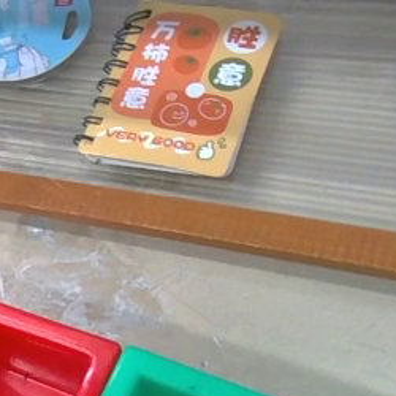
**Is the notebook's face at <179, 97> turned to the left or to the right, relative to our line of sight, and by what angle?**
6° left.

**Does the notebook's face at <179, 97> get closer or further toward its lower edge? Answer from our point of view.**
Closer.

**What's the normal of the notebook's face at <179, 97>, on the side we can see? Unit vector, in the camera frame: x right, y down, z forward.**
(-0.04, -0.57, -0.82)

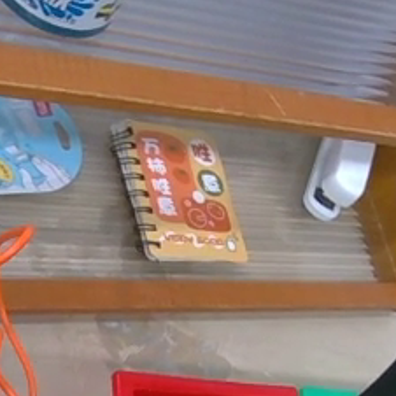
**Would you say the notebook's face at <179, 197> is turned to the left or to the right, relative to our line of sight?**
Right.

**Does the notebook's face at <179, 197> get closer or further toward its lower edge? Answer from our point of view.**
Closer.

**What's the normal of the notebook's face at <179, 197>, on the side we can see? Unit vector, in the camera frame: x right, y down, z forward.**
(0.53, -0.54, -0.66)

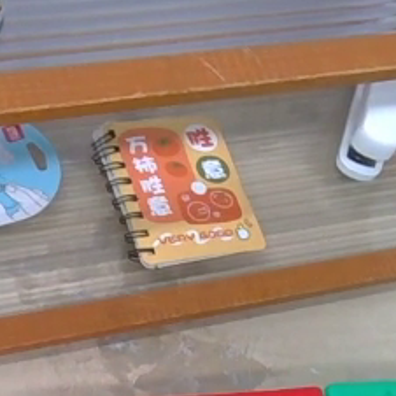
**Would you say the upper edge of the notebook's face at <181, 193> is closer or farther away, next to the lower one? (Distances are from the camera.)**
Farther away.

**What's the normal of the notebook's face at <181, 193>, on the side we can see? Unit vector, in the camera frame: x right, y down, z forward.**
(0.28, -0.62, -0.74)

